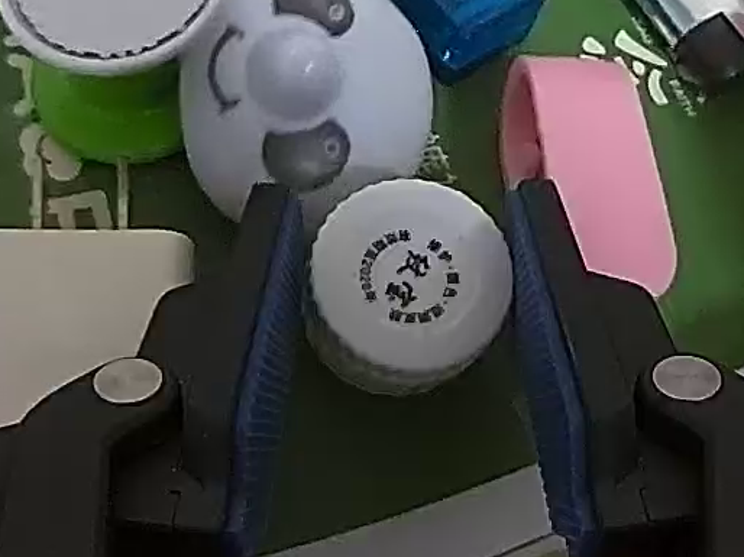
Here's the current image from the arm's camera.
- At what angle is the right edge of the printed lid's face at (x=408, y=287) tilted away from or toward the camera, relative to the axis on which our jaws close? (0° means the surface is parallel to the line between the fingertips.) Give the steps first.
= Normal (right, down, forward): (0.06, -0.11, -0.99)
Line between the fingertips: (1.00, 0.01, -0.01)
Result: away by 4 degrees
